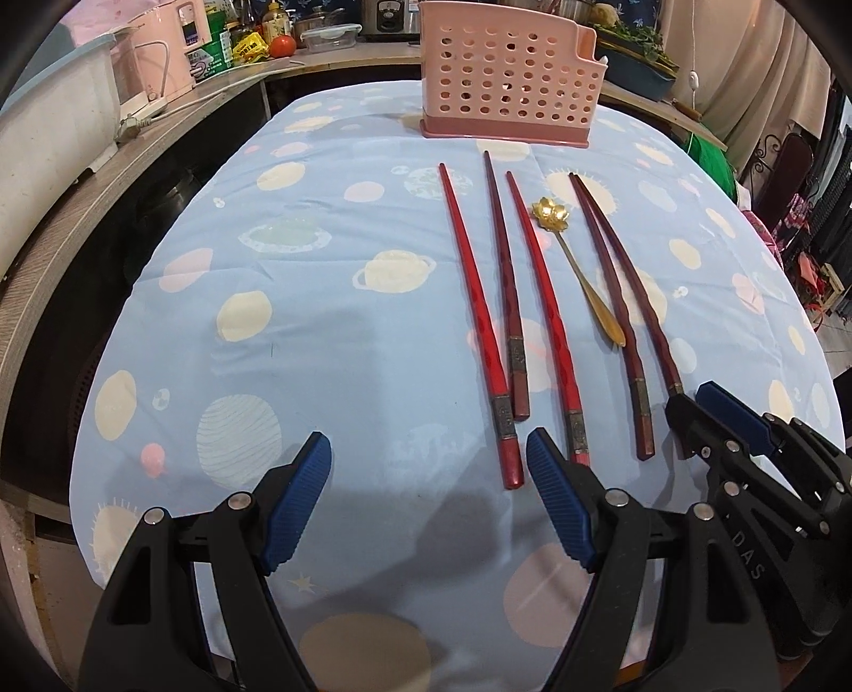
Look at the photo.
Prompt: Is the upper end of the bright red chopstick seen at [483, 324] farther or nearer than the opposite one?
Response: farther

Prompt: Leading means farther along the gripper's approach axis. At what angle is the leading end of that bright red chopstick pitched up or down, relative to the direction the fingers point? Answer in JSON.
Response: {"direction": "up", "degrees": 44}

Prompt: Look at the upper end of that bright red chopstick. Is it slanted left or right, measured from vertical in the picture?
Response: left

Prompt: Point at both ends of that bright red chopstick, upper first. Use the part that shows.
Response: [441, 163] and [515, 488]

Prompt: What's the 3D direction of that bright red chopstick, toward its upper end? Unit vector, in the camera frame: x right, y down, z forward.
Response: [-0.09, -0.86, 0.51]

